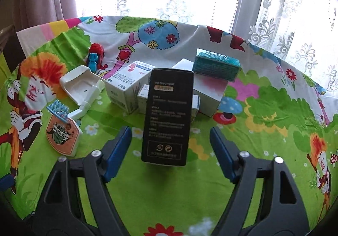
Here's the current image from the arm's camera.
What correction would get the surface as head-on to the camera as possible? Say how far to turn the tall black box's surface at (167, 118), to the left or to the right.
Turn it 4° right
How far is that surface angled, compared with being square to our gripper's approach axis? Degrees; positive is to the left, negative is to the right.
4
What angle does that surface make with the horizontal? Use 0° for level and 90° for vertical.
36°
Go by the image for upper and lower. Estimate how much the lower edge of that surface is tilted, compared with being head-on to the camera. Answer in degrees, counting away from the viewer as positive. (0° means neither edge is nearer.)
0
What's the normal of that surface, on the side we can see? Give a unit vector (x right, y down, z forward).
[-0.07, 0.00, -1.00]
